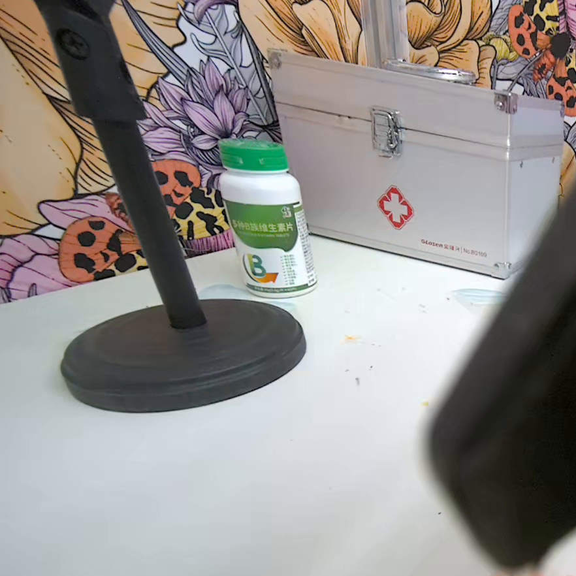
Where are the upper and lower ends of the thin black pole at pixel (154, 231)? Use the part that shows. (112, 120) and (190, 328)
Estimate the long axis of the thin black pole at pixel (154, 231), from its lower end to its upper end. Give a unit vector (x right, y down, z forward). x=-0.13, y=-0.89, z=-0.44
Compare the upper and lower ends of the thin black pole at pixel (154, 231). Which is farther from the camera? The lower end
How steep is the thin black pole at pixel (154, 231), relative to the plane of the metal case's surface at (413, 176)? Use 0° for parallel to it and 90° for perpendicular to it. 5°
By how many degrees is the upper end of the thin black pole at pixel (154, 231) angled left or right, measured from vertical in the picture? 20° left
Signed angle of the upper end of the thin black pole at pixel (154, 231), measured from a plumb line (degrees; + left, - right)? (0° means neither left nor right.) 1
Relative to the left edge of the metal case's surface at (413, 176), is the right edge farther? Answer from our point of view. No
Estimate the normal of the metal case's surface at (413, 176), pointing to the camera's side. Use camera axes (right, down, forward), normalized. x=-0.72, y=0.31, z=-0.62
